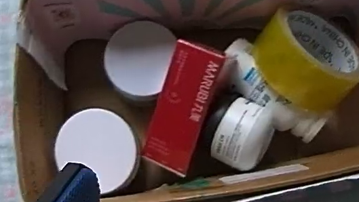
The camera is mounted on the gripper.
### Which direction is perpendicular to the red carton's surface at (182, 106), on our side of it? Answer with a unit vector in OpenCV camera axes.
[-0.35, 0.12, -0.93]

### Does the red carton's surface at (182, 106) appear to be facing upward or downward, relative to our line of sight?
Down

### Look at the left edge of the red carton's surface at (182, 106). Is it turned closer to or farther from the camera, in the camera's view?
Farther

